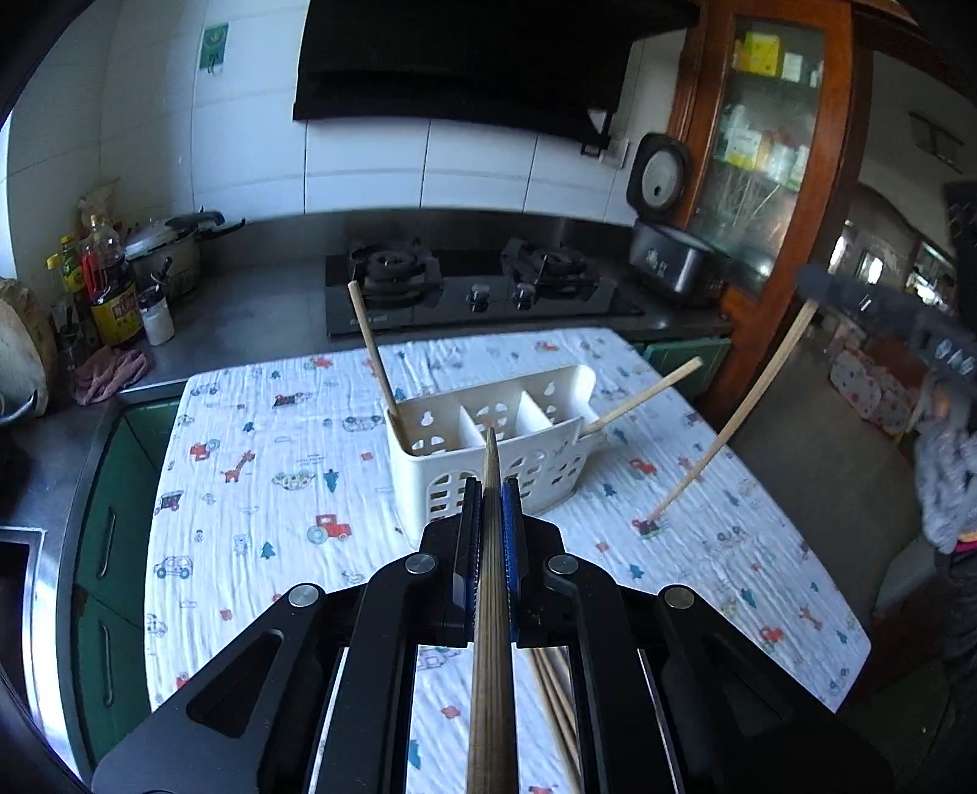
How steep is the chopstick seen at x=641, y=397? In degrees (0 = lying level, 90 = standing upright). 62 deg
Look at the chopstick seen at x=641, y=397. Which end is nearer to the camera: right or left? the right end
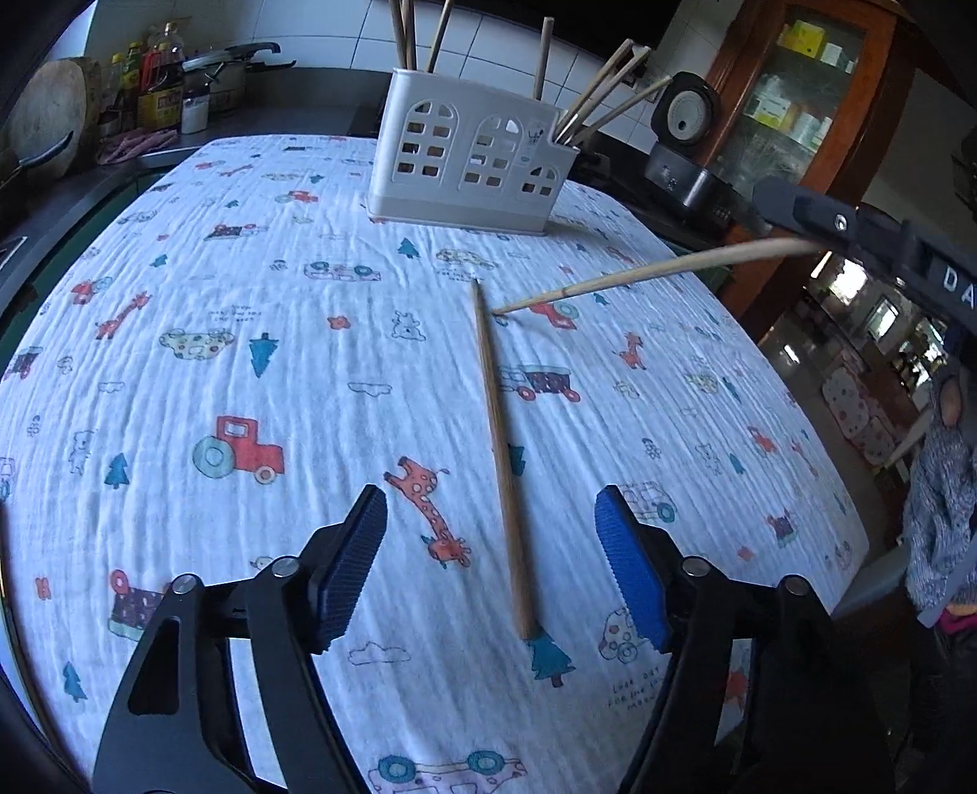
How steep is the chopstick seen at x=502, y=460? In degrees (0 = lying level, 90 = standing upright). 1 deg
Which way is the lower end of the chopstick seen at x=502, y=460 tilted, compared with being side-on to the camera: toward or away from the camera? toward the camera
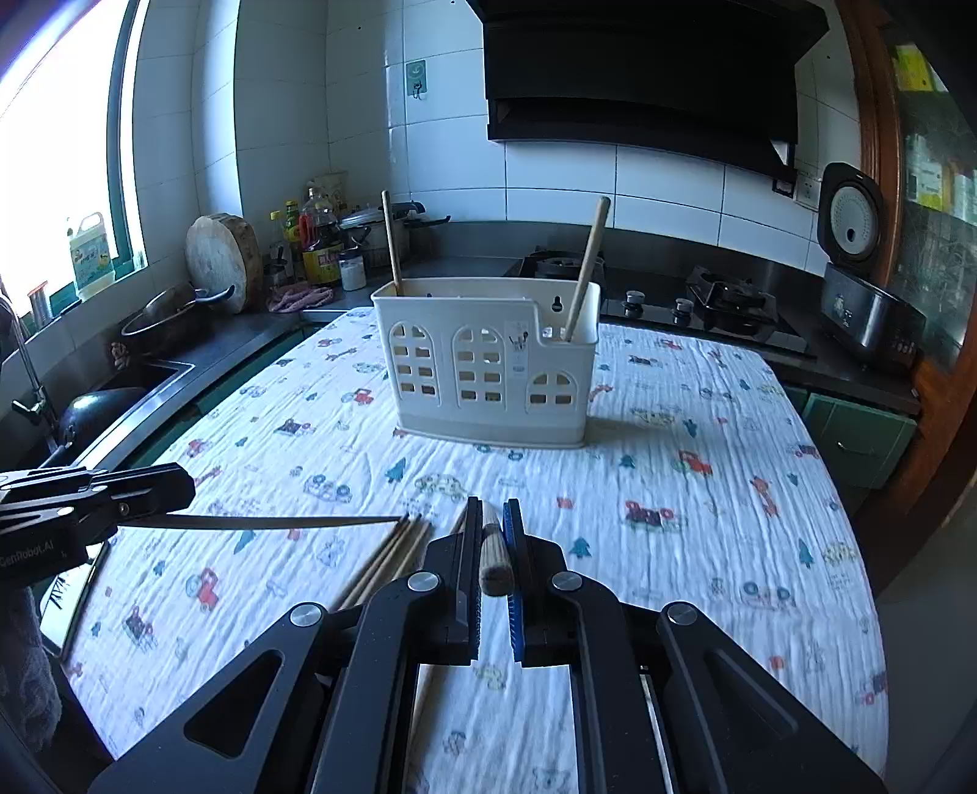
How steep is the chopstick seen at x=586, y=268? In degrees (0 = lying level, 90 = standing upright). 62 deg
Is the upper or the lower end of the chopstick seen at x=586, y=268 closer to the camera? the upper end
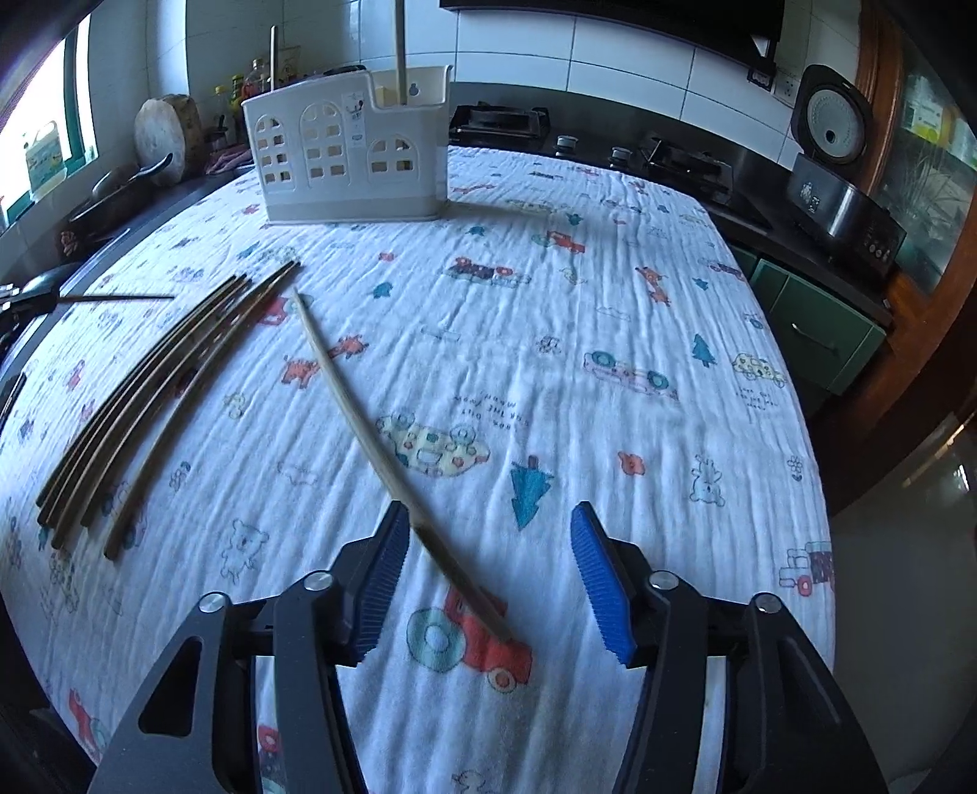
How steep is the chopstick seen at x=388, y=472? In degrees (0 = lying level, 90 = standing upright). 1 deg
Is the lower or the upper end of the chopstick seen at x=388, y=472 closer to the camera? the lower end
